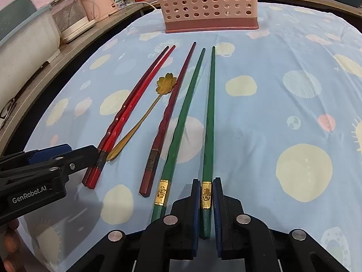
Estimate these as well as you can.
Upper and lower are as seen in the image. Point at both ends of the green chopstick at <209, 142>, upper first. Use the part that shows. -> <213, 46> and <204, 239>
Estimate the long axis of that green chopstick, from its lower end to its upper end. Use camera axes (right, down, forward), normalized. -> (0.13, -0.80, 0.58)
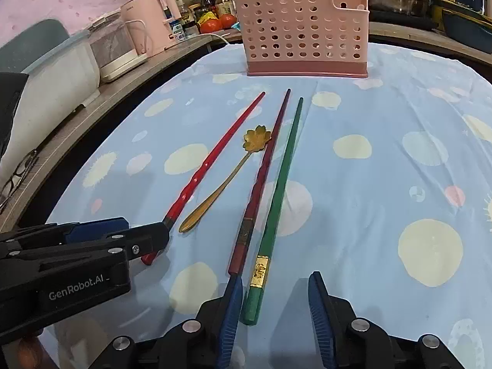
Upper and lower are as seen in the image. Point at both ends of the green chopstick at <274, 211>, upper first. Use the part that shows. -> <301, 97> and <248, 325>
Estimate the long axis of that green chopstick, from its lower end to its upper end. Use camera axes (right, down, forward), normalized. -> (0.26, -0.72, 0.65)
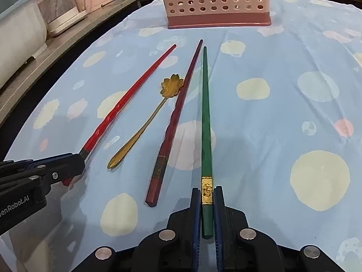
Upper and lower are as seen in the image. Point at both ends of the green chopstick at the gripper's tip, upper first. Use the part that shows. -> <204, 46> and <208, 239>
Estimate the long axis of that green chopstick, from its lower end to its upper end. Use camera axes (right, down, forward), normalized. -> (0.07, -0.74, 0.67)
